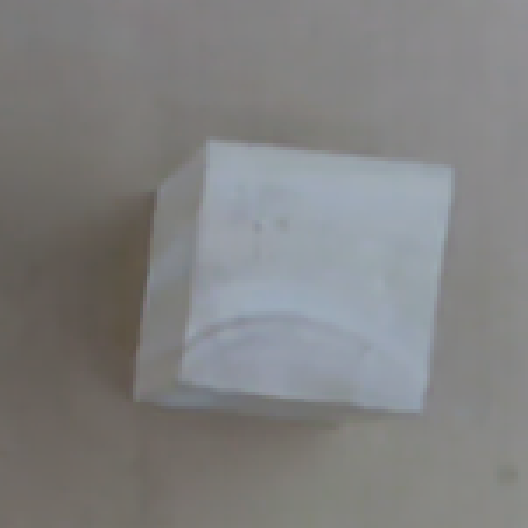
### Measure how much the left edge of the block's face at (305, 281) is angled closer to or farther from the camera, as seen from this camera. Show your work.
Normal (right, down, forward): [0.25, -0.16, -0.96]
Result: closer by 16 degrees

